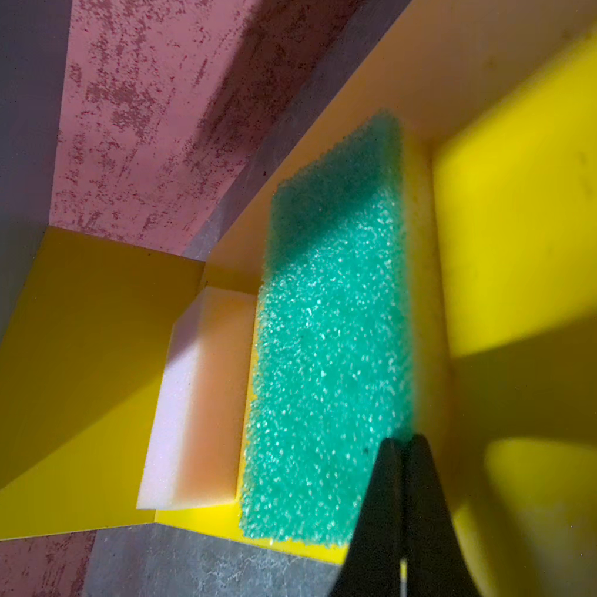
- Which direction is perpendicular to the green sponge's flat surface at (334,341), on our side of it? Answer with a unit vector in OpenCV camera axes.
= x=-0.81, y=-0.20, z=-0.55
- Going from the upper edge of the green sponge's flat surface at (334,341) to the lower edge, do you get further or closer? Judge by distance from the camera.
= closer
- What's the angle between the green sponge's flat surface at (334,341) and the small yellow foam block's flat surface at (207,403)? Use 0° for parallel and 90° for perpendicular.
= 80 degrees
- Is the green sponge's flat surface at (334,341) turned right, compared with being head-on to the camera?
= no
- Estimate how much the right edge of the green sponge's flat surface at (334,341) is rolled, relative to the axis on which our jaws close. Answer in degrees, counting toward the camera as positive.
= 42
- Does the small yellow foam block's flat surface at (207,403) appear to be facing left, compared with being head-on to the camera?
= no
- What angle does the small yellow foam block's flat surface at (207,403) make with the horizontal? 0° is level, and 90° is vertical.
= 90 degrees
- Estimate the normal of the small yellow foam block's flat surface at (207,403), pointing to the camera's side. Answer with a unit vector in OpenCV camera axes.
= x=0.43, y=-0.28, z=-0.86
